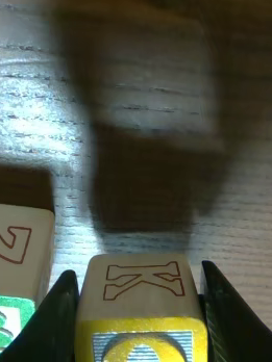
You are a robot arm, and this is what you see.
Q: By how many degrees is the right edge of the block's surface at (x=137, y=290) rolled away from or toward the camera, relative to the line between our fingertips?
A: 1 deg toward the camera
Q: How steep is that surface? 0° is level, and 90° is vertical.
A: 86 deg
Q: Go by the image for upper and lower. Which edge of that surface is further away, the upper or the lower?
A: The upper edge
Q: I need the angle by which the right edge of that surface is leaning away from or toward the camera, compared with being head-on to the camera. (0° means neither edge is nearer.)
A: 1 deg away from the camera
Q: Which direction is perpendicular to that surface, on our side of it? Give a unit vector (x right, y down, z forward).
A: [0.00, -0.84, -0.55]
